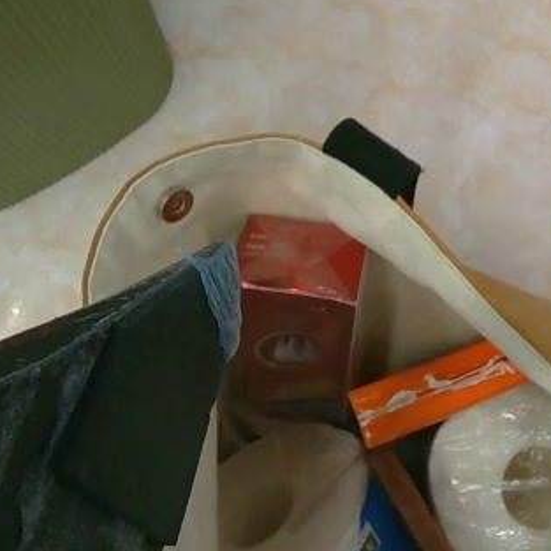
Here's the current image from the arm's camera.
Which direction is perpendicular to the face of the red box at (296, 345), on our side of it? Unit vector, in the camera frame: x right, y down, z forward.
(-0.25, 0.74, -0.62)
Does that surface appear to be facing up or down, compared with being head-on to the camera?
Down.
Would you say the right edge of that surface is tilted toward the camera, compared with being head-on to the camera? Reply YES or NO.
YES
